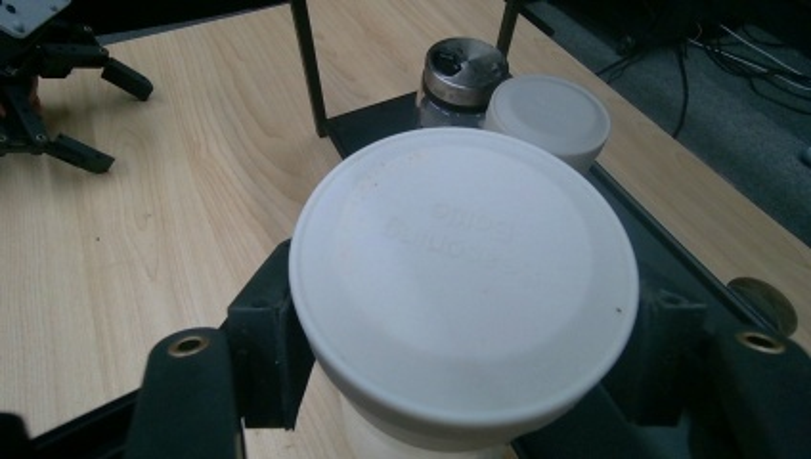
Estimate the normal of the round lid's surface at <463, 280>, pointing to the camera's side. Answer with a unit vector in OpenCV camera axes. x=0.01, y=-0.56, z=-0.83
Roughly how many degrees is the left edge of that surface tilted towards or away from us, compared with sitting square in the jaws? 0°.
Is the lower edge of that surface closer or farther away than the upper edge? Closer.
